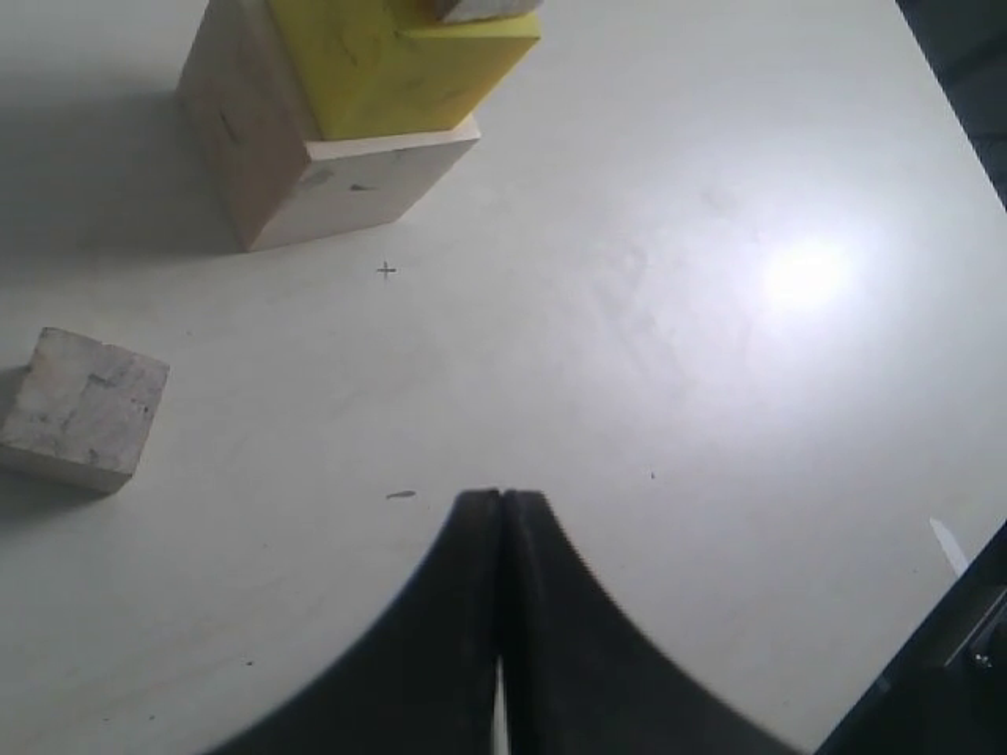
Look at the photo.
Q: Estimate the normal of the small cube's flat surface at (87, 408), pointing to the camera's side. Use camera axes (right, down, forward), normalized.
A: x=0.54, y=-0.28, z=-0.80
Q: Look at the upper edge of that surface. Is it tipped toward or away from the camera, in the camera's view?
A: Away from the camera.
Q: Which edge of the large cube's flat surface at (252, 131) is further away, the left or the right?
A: The left edge.
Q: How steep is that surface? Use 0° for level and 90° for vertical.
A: 89°.
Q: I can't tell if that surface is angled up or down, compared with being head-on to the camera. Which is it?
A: Down.
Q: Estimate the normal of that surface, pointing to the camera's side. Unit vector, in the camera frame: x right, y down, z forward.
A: x=-0.73, y=0.30, z=-0.62
